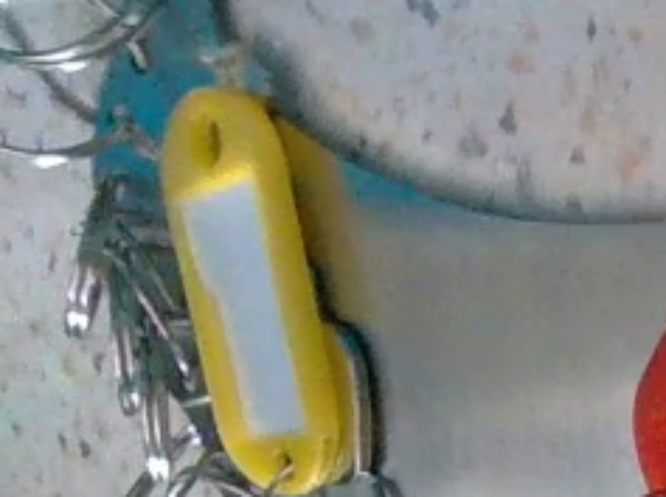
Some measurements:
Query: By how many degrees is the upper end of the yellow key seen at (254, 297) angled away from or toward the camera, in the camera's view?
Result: 1 degree away from the camera.
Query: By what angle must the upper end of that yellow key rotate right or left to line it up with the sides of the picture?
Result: Turn it 13 degrees right.
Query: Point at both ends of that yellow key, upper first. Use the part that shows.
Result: (206, 86) and (300, 496)
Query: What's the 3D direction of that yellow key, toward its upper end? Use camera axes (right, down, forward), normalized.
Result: [-0.17, -0.98, 0.05]
